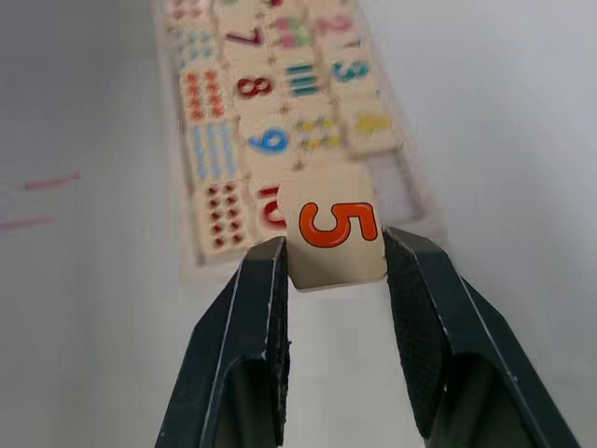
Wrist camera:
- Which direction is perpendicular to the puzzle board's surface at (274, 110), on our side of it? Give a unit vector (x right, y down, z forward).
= [0.04, -0.33, -0.94]
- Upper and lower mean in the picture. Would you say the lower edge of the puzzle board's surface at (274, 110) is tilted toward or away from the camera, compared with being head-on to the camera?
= Toward the camera
